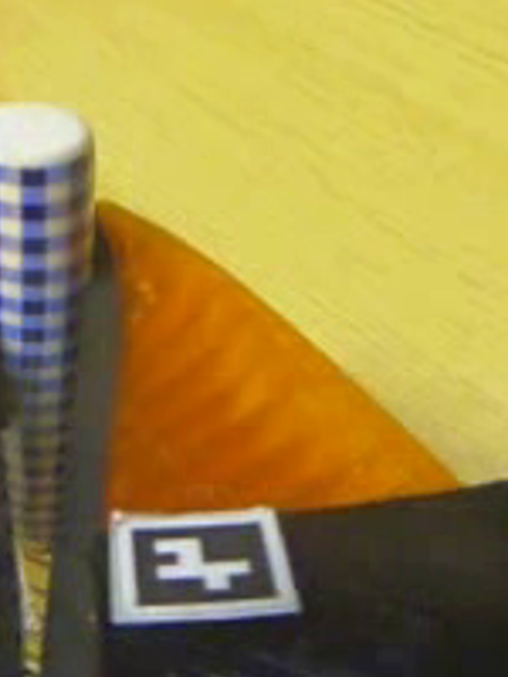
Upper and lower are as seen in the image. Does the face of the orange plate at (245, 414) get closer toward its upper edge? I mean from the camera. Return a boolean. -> False
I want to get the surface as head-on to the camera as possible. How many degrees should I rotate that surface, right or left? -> Turn it left by 2°
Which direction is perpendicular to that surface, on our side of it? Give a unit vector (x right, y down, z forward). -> x=0.02, y=-0.80, z=-0.61
